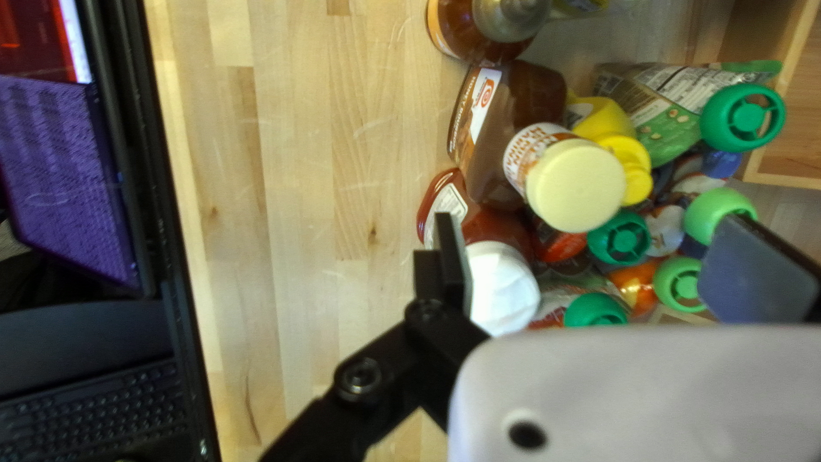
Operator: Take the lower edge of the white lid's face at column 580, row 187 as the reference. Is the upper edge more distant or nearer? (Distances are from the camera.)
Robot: Nearer
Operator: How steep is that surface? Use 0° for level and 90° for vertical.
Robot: 9 degrees
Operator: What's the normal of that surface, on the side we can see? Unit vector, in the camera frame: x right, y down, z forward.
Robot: x=-0.09, y=0.35, z=-0.93
